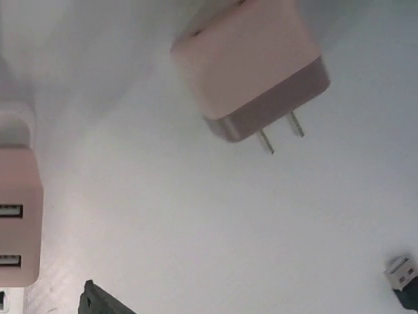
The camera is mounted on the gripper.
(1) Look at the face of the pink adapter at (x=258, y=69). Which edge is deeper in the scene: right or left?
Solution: right
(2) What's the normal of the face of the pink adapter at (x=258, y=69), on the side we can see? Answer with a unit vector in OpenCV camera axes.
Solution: [0.27, 0.23, -0.93]
